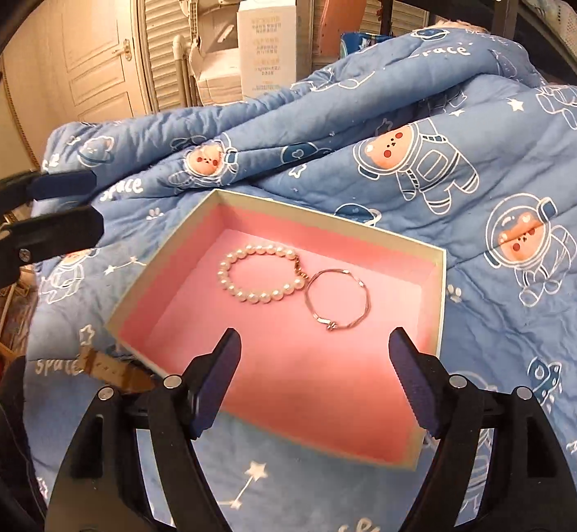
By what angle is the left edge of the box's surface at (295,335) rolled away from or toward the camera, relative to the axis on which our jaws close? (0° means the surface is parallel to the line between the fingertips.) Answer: 2 degrees toward.
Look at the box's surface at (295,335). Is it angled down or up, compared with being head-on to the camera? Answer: Up.
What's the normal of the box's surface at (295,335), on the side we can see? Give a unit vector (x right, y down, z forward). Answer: [-0.05, -0.59, -0.80]
